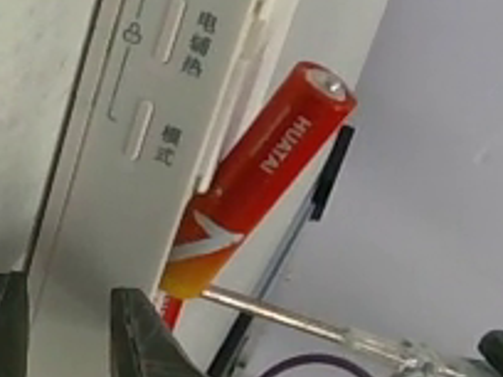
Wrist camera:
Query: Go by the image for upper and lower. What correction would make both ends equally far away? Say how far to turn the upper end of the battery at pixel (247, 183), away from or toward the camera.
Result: Turn it away from the camera by 27°.
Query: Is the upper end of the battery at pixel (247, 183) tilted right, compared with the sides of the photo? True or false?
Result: True.
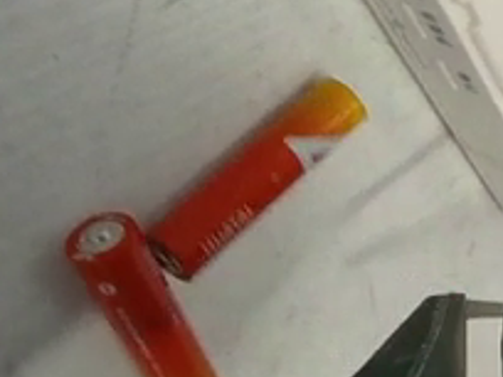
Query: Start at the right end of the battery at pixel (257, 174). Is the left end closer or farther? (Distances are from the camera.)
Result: Closer.
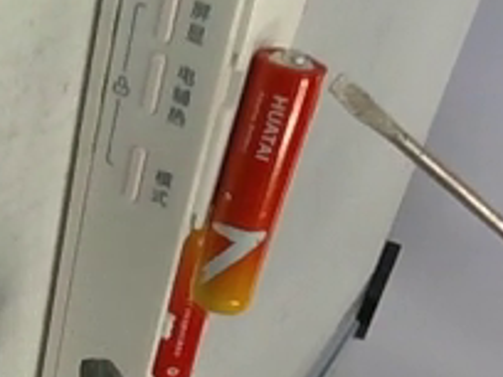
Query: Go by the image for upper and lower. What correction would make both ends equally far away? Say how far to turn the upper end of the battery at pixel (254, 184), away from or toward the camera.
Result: Turn it away from the camera by 24°.
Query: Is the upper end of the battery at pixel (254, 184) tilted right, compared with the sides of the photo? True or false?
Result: True.
